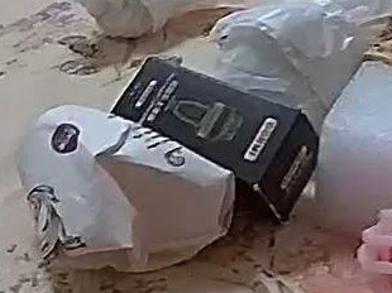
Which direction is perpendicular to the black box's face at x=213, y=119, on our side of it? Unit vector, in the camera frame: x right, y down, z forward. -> (-0.33, -0.49, -0.81)
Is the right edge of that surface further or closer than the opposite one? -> closer
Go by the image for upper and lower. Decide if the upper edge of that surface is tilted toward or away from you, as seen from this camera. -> away
